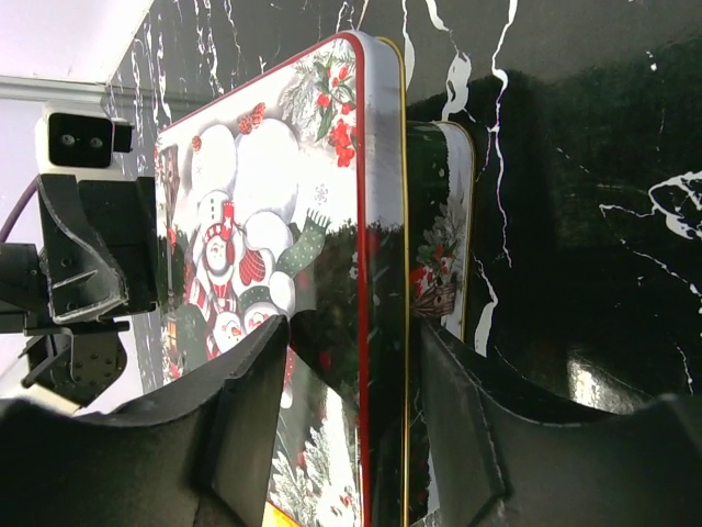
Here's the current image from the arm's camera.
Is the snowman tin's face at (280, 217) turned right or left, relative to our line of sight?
Left
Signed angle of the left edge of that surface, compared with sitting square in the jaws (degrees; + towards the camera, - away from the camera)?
-47
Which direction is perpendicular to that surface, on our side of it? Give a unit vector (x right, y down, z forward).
x=-0.74, y=0.05, z=-0.67
